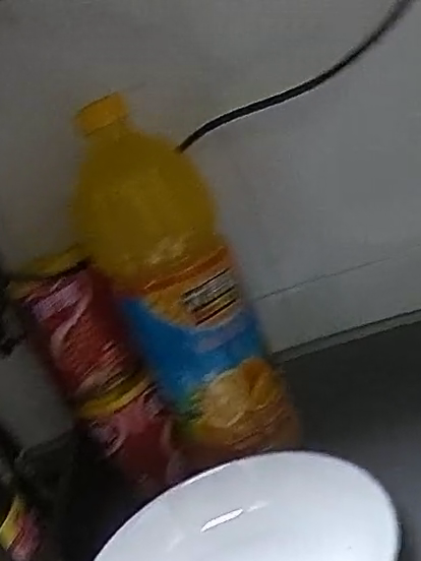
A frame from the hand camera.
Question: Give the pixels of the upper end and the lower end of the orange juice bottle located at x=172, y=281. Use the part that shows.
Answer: x=92, y=101 and x=256, y=464

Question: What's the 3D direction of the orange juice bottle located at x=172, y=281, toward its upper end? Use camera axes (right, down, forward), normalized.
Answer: [-0.39, -0.90, -0.22]

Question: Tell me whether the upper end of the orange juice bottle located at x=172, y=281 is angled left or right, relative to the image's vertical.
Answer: left

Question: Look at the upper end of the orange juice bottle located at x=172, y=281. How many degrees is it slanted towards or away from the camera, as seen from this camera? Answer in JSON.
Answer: {"direction": "towards", "degrees": 12}

